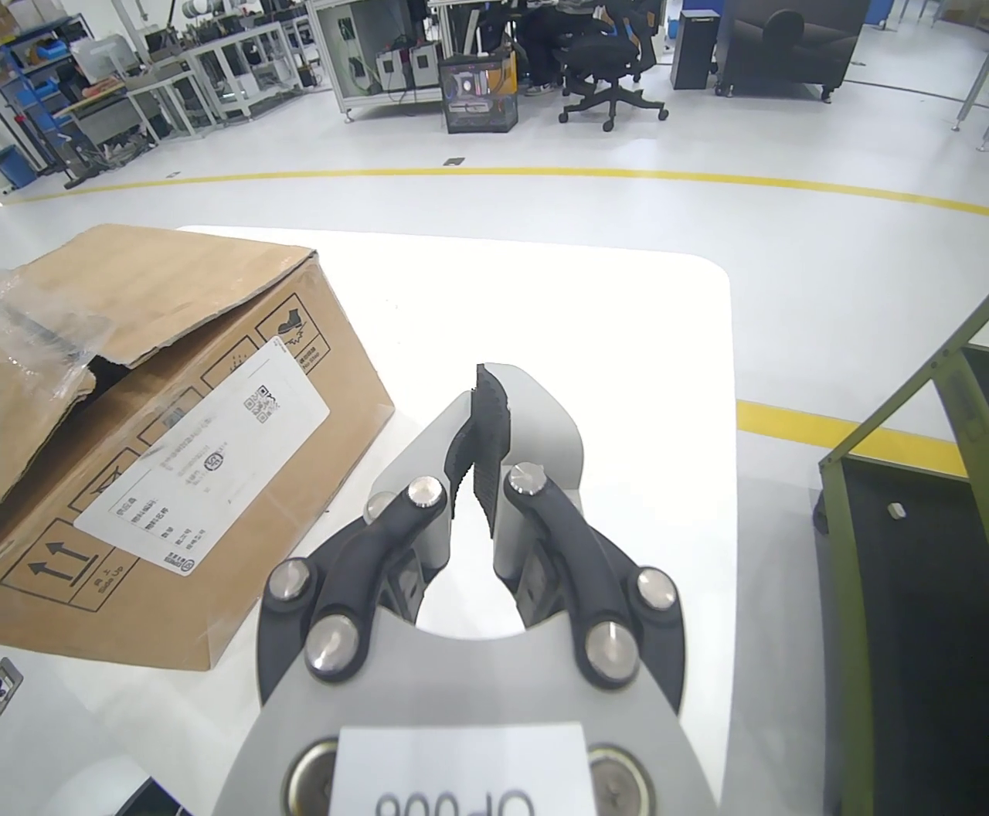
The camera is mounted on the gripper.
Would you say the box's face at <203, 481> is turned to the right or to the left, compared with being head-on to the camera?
To the right.
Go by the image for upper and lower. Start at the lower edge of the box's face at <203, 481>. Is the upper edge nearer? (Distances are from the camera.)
Yes.
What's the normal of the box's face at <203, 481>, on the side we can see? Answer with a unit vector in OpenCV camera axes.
x=0.90, y=0.29, z=-0.33
